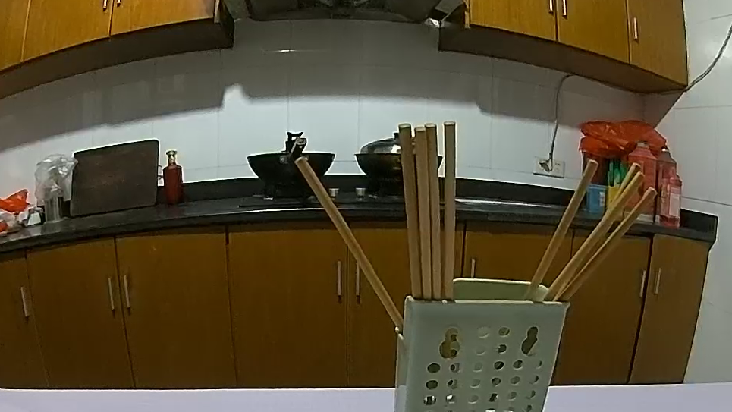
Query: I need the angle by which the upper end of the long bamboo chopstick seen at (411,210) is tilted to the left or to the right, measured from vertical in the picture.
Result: 4 degrees left
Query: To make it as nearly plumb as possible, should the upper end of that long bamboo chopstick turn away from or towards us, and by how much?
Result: Turn it 23 degrees away from us
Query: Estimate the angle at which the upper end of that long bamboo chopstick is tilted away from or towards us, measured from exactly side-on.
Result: 27 degrees towards
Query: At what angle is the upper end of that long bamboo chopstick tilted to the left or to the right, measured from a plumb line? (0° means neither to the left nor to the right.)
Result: 6 degrees left
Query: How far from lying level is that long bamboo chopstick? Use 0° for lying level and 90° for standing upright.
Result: 67 degrees
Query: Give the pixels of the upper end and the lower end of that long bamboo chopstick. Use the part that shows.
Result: (405,123) and (416,298)
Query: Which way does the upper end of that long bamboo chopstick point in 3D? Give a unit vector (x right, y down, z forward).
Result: [-0.11, -0.90, -0.42]
